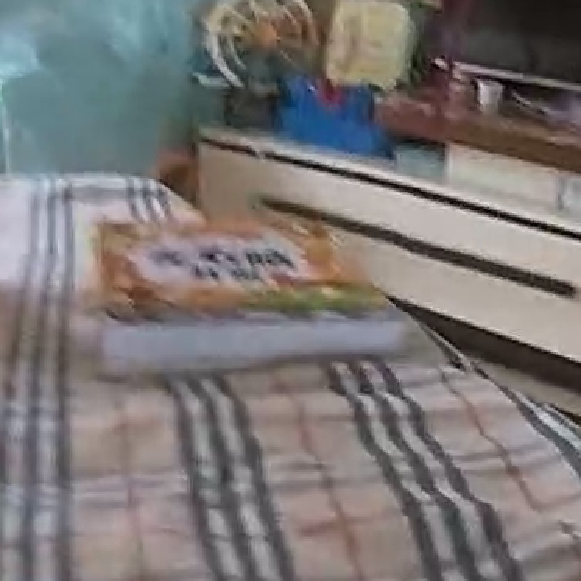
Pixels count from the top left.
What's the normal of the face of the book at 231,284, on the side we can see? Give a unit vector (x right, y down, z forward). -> (0.09, -0.93, -0.35)
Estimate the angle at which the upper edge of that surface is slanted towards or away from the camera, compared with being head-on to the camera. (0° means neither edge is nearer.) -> 69 degrees away
